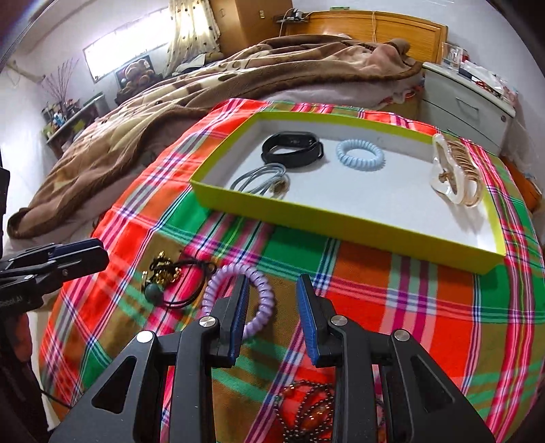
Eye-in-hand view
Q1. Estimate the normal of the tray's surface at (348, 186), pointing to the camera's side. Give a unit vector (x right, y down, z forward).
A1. x=-0.14, y=-0.58, z=-0.80

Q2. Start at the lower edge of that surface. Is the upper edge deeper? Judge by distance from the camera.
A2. yes

